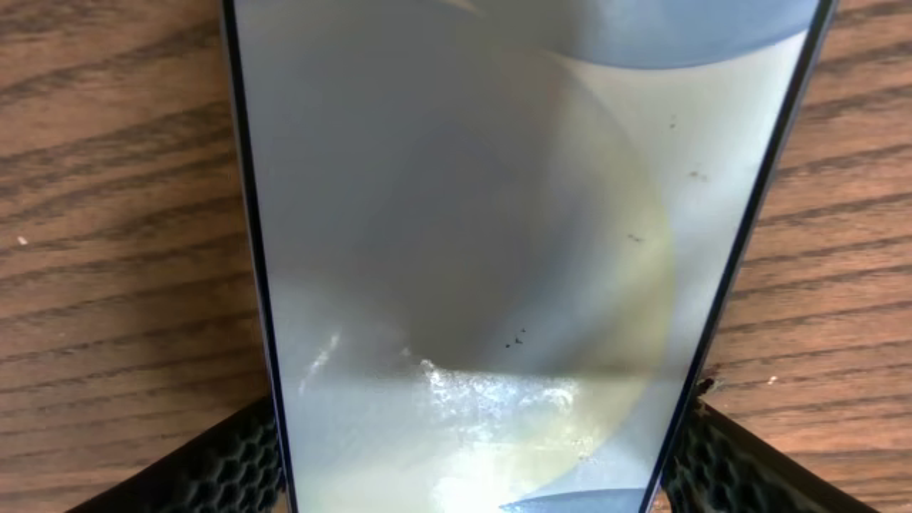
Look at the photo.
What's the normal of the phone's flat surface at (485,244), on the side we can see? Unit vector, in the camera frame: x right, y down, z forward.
(-0.01, 0.41, -0.91)
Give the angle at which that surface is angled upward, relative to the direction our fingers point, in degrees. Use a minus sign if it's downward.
2
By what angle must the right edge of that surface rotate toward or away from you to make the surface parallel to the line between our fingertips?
0 deg
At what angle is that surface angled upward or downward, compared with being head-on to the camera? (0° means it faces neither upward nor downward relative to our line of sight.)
23 deg downward
